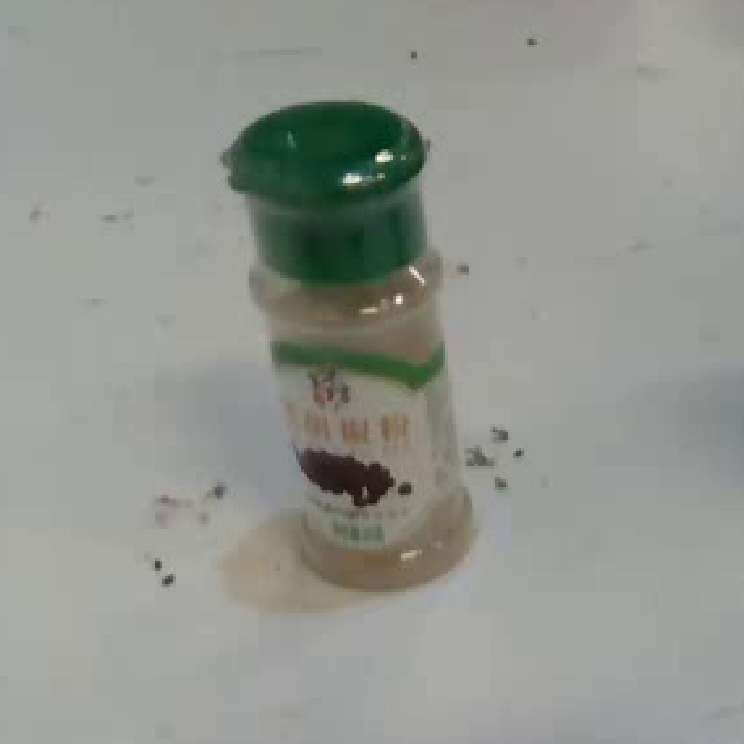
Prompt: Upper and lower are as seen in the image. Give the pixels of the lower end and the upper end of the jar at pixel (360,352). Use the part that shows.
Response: (402,587) and (314,104)

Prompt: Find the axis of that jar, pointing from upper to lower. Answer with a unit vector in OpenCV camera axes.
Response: x=0.13, y=0.83, z=0.54

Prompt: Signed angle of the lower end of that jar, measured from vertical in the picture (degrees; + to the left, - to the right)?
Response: -10

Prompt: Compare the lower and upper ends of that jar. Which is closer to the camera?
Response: upper

